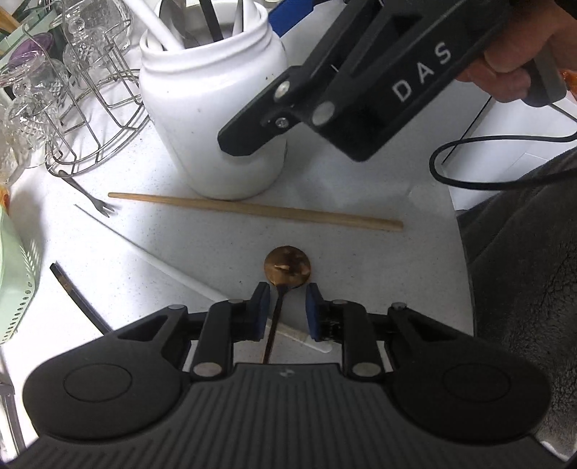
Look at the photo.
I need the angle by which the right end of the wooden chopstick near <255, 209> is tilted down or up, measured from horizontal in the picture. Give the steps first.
Ends: right <402, 227>; left <108, 194>
Result: Down by 6 deg

